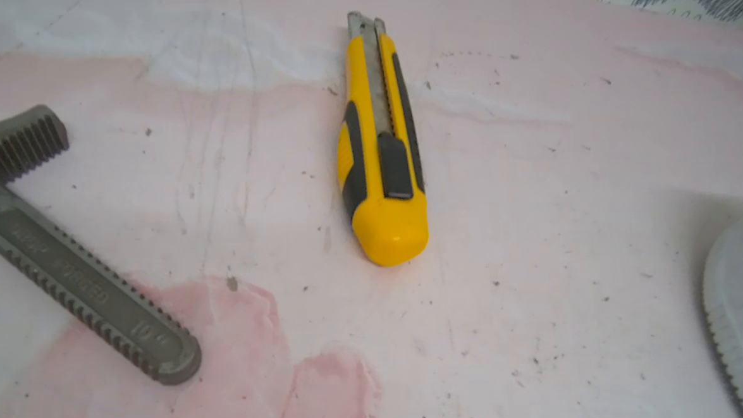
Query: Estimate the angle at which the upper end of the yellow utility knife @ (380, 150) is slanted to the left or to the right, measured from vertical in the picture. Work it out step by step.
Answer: Ends: upper (366, 8); lower (392, 265)
Result: 6 deg to the left
